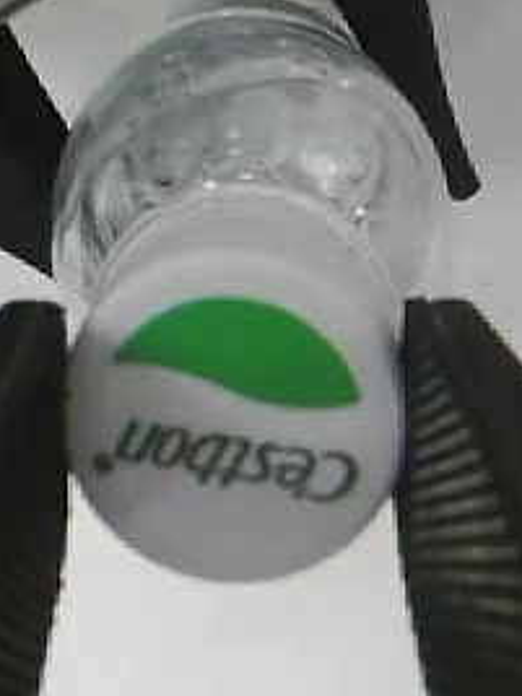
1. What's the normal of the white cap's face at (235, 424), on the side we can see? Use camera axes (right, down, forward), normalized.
[-0.08, 0.33, -0.94]
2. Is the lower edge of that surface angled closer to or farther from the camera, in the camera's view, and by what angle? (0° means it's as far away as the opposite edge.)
22° farther from the camera
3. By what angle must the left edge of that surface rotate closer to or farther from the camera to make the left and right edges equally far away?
Turn it 6° closer to the camera
